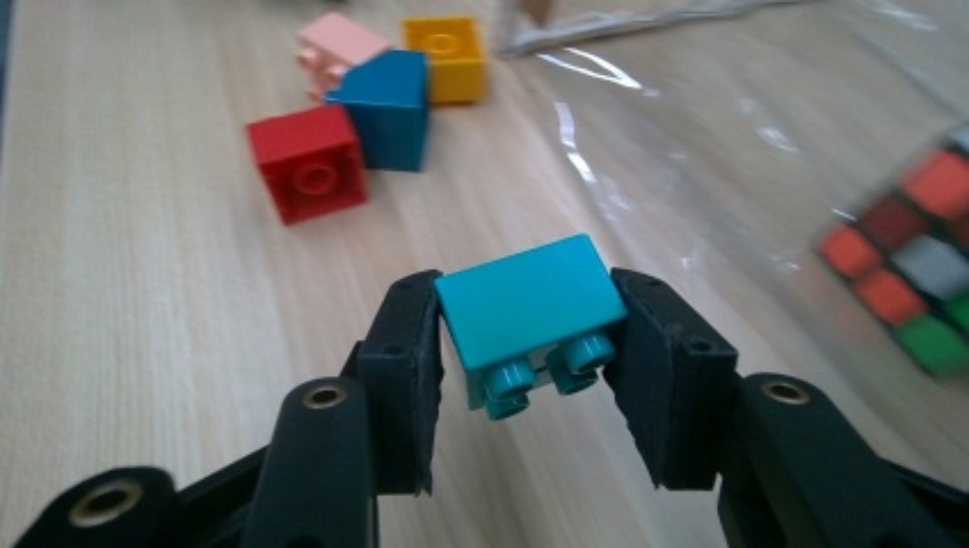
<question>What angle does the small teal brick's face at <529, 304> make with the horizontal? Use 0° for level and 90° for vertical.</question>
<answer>4°</answer>
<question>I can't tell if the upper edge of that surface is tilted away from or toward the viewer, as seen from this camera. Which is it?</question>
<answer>Away from the viewer</answer>
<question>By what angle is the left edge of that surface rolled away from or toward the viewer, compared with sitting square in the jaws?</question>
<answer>Toward the viewer by 1°</answer>
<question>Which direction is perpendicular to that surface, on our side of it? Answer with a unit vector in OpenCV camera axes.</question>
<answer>[0.02, -0.47, -0.88]</answer>
